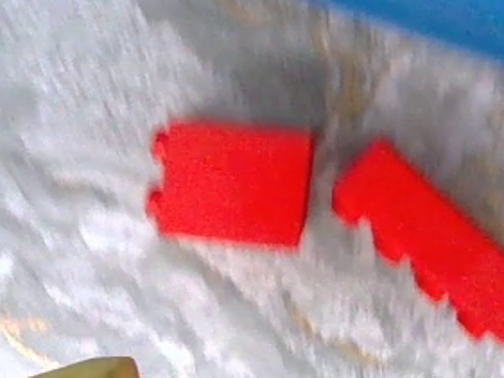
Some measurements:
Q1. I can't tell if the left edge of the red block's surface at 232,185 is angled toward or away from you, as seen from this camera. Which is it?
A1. away

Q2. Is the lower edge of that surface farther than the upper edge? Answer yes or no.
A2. yes

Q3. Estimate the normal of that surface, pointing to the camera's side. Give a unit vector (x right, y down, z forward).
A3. x=-0.14, y=0.16, z=-0.98

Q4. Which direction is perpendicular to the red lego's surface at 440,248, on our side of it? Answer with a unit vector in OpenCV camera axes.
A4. x=-0.14, y=0.16, z=-0.98

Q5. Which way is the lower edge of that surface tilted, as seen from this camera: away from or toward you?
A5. away

